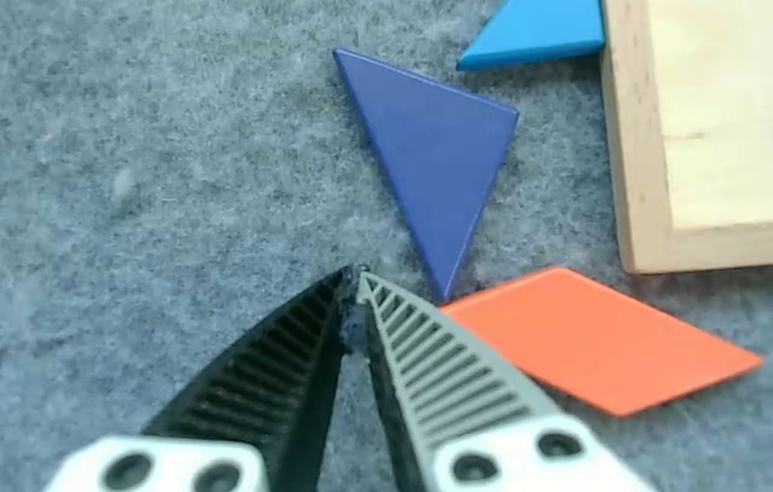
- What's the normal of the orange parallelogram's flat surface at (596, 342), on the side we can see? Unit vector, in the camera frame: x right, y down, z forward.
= (-0.10, -0.02, -0.99)
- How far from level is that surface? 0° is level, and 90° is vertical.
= 2°
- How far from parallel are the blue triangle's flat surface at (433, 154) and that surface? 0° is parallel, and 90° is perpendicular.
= 2°
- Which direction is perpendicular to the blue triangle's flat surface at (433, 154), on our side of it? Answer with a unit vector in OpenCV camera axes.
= (-0.10, 0.02, -1.00)
